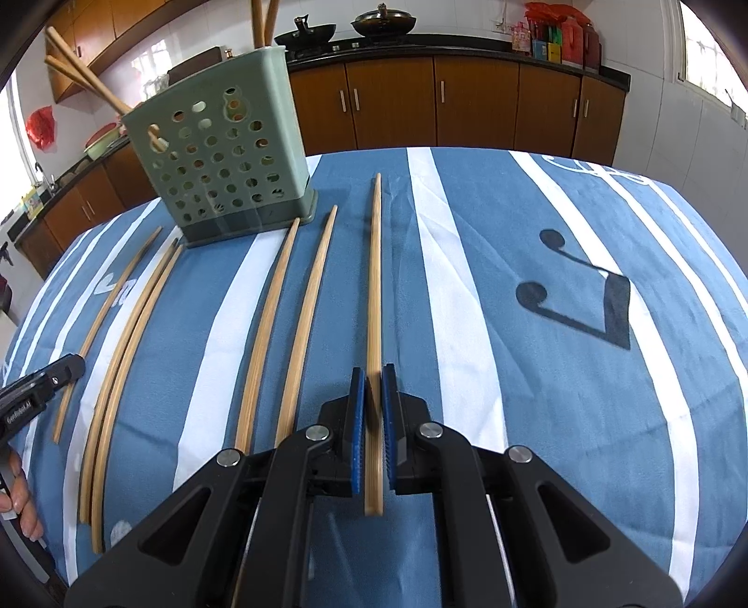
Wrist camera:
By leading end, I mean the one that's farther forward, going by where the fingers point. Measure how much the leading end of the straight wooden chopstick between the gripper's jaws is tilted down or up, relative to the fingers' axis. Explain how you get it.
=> Ends: upper [376, 173]; lower [372, 515]
Axis, lower to upper (right, down, forward): [0.01, -0.77, 0.64]
Fingers: [0.00, -0.26, 0.97]
Result: Up by 35°.
